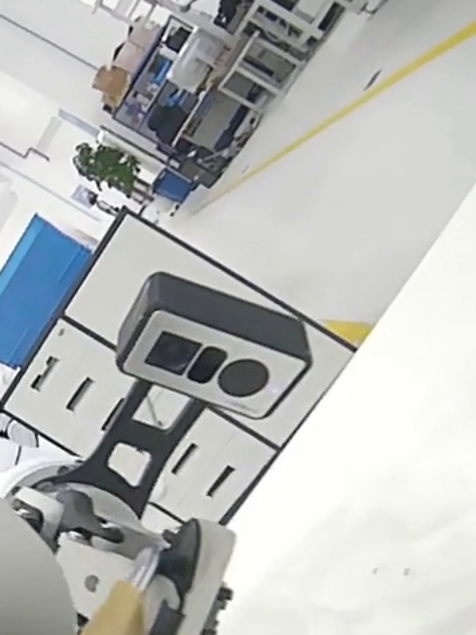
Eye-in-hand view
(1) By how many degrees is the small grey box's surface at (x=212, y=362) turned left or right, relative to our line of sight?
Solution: 2° right.
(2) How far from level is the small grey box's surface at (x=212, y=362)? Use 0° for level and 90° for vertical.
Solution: 87°.
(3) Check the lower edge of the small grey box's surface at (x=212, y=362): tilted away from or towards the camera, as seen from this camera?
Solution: Away.
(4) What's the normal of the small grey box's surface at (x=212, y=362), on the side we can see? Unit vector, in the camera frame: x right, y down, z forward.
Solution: (0.06, 0.43, -0.90)
